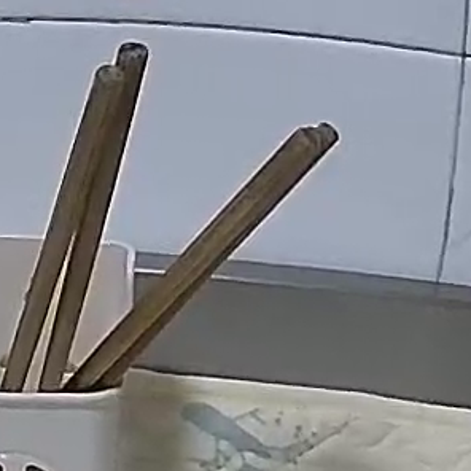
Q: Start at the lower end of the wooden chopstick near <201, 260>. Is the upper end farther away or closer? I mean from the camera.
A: closer
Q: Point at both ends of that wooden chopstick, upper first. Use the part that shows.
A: <326, 122> and <73, 397>
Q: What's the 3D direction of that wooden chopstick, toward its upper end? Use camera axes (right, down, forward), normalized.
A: [0.58, -0.62, -0.52]
